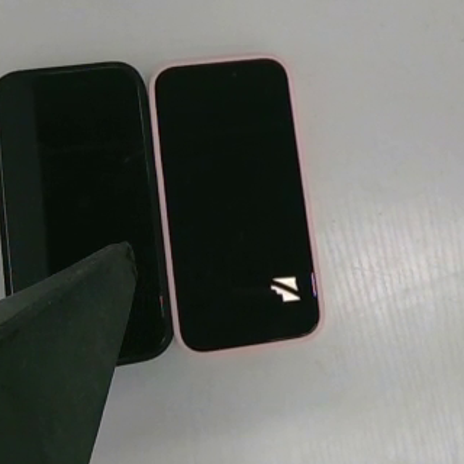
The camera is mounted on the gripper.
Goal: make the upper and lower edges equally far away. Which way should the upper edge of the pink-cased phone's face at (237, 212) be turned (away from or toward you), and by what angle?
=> turn it toward me by 5°
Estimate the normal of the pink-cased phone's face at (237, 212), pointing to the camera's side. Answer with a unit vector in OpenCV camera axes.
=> [-0.01, -0.06, -1.00]
